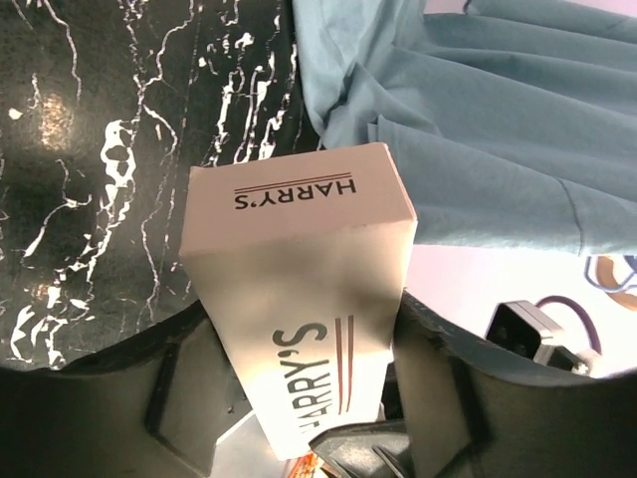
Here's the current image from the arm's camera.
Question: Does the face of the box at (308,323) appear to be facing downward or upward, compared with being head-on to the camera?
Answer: Downward

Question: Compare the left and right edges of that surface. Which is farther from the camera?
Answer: The right edge

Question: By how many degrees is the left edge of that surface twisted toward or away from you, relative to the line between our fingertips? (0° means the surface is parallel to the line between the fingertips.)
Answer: 9° toward me

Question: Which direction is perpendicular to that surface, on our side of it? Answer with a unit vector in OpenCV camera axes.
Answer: x=0.16, y=0.71, z=-0.69

